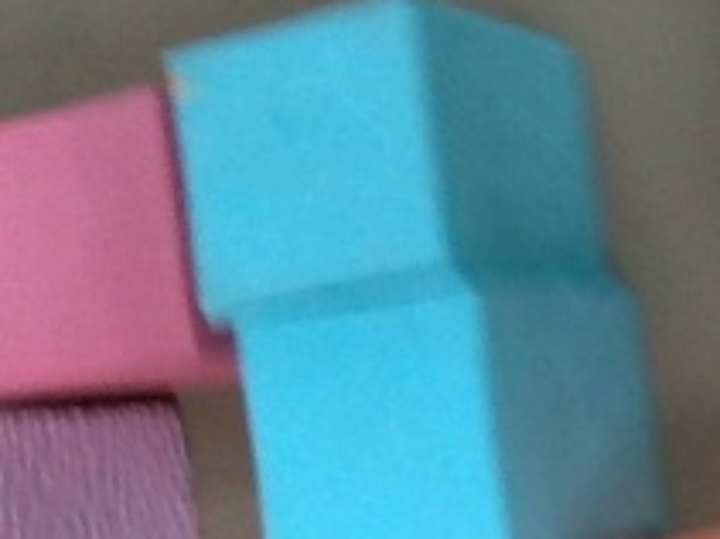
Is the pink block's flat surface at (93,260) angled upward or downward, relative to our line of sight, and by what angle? Upward by 3°
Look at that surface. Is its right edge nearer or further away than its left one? Nearer
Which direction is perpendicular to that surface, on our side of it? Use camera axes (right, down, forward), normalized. x=-0.66, y=-0.04, z=-0.75
